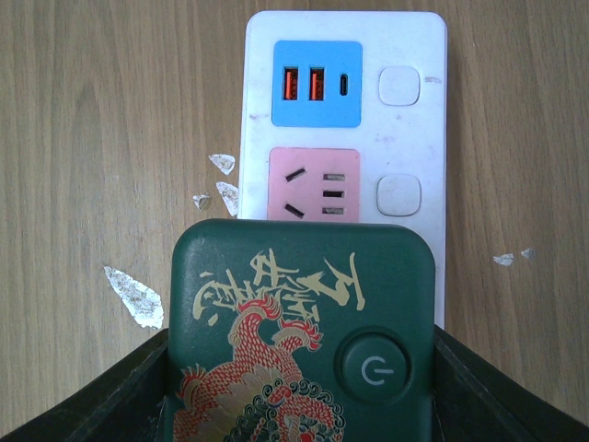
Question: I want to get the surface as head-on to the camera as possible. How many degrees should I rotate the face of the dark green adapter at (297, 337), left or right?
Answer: Turn it right by 3 degrees.

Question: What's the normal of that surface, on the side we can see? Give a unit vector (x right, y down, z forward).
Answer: x=-0.05, y=-0.08, z=-1.00

